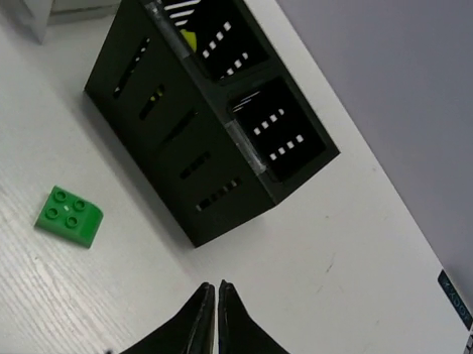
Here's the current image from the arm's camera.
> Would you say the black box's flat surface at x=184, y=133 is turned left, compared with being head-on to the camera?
yes
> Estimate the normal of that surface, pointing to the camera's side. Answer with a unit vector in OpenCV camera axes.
[-0.61, 0.41, -0.68]
